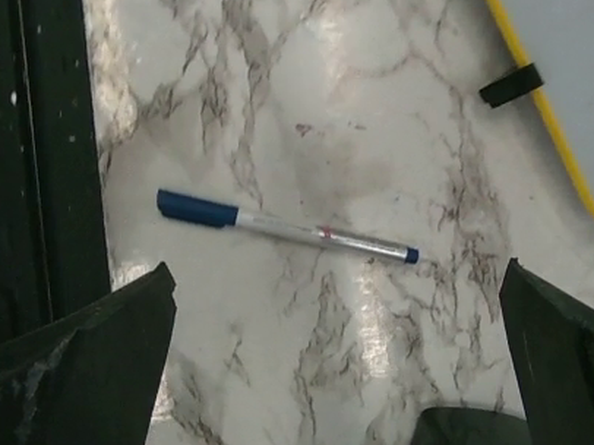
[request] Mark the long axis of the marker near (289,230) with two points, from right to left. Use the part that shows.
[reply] (418,256) and (155,202)
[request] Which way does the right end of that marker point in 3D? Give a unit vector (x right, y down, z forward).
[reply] [0.98, 0.20, 0.06]
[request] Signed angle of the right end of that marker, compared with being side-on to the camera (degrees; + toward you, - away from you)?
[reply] -3
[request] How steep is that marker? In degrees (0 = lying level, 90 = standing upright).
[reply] 1°
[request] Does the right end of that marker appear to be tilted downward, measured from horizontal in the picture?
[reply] Yep
